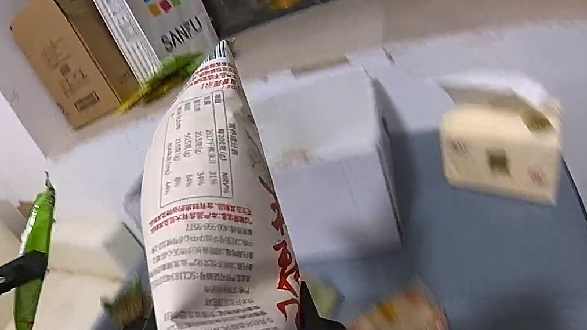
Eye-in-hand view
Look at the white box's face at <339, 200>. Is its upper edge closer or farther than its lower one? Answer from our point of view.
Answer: closer
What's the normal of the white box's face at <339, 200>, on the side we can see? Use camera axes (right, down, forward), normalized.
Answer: (-0.14, 0.57, -0.81)
